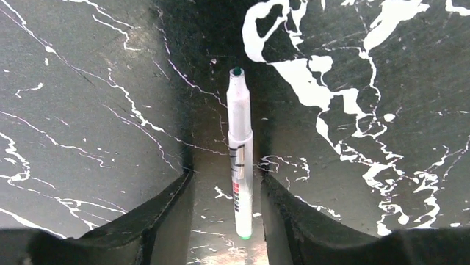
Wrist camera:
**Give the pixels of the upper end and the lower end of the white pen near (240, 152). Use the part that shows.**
(236, 67) and (244, 239)

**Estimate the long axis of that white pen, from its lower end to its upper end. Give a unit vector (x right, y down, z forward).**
(-0.05, -0.71, -0.70)

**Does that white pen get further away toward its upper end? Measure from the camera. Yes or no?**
no

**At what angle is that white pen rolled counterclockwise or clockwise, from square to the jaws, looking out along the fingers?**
3° counterclockwise

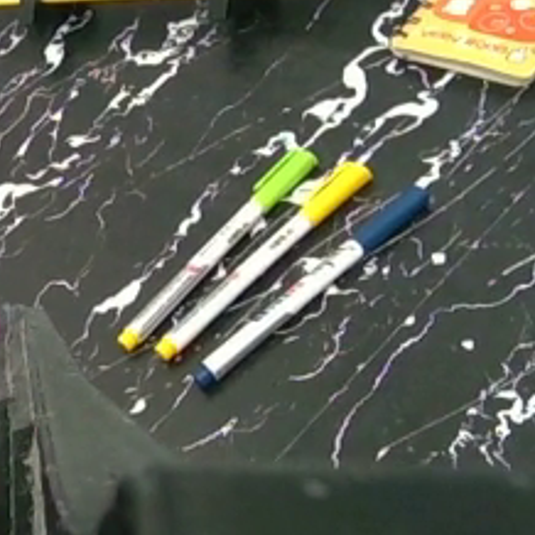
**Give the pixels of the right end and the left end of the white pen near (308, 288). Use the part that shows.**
(427, 191) and (194, 380)

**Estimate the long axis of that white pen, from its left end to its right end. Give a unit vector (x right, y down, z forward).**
(0.74, -0.61, 0.28)

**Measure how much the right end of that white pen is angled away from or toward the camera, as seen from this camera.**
17° away

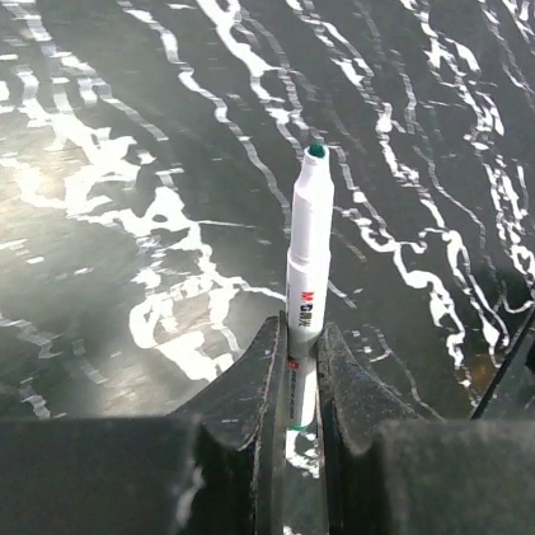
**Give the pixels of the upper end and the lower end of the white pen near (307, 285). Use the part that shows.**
(316, 142) and (298, 429)

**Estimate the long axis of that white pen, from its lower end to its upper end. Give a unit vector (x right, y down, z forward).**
(-0.01, -0.73, -0.68)

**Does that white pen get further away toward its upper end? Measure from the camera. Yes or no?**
no

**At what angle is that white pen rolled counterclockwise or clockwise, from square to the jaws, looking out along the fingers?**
3° clockwise

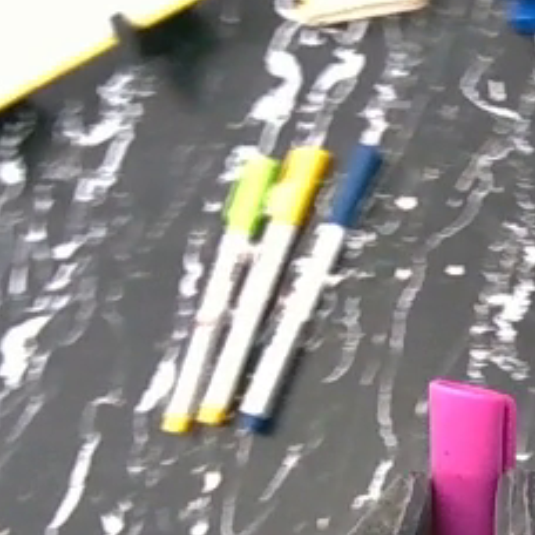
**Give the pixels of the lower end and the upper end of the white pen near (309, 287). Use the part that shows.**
(247, 429) and (372, 145)

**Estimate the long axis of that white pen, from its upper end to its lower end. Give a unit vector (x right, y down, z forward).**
(-0.41, 0.90, -0.16)

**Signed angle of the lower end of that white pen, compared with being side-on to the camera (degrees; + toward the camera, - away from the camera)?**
10

